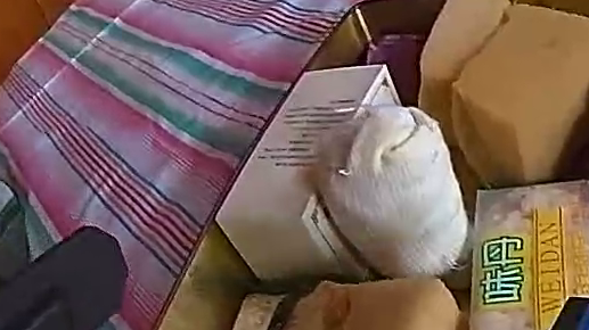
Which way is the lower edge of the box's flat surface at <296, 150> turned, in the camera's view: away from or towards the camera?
towards the camera
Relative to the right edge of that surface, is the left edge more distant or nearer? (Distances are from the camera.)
more distant
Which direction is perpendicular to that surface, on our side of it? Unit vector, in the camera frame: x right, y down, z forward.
[-0.44, -0.71, -0.55]
